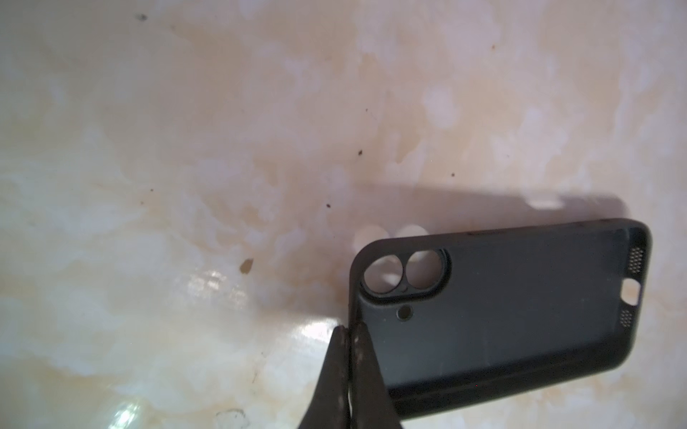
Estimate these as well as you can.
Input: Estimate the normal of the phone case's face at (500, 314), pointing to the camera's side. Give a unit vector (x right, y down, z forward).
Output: (0.15, 0.23, -0.96)
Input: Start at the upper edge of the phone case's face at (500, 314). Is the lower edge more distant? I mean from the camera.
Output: yes
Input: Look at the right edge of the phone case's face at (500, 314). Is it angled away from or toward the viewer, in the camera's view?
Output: away
